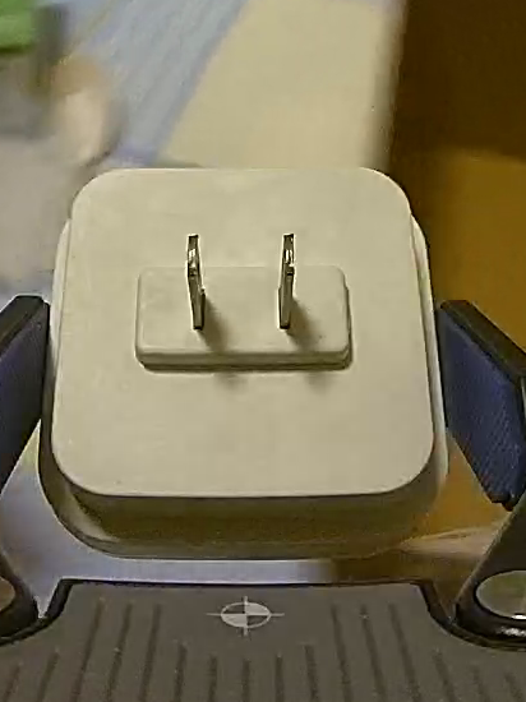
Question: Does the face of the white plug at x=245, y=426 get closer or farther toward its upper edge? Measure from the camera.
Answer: farther

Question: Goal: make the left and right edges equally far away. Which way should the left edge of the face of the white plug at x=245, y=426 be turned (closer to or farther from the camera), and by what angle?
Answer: turn it farther from the camera by 1 degree

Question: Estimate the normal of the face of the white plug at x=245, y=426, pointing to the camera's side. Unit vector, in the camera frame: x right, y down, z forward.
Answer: x=0.03, y=-0.39, z=-0.92

